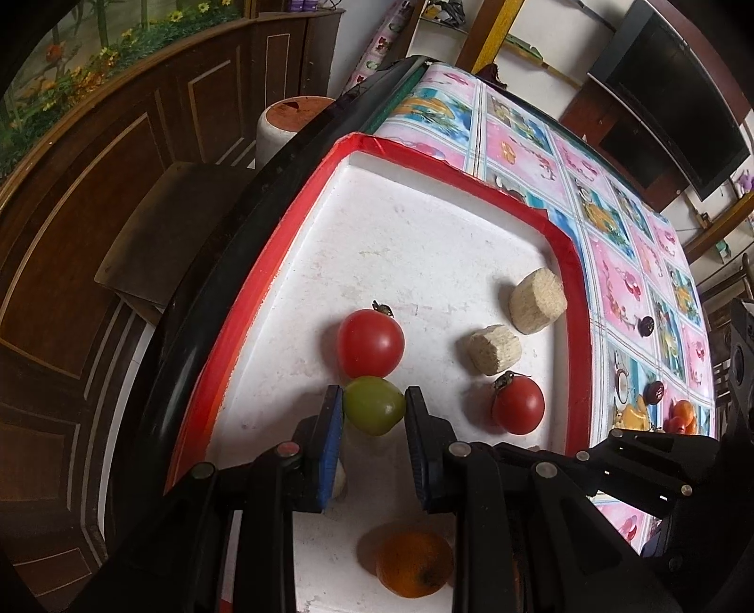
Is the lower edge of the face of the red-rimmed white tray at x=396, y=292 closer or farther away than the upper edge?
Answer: closer
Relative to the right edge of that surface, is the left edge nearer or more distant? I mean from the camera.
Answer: nearer
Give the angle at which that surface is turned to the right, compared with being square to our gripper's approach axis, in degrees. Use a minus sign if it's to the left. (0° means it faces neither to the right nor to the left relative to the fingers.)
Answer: 15
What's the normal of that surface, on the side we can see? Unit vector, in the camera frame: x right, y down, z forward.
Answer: x=0.23, y=-0.41, z=-0.88
